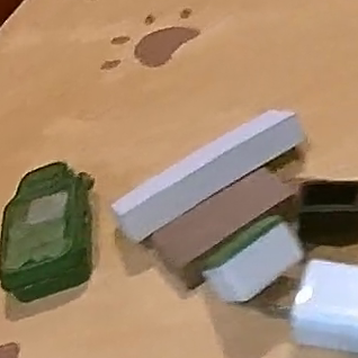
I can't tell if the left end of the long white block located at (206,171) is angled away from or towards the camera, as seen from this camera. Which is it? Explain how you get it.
Ends: left (119,228); right (297,118)
Axis, right to left (right, down, forward): x=-0.84, y=0.50, z=-0.18
Result: towards
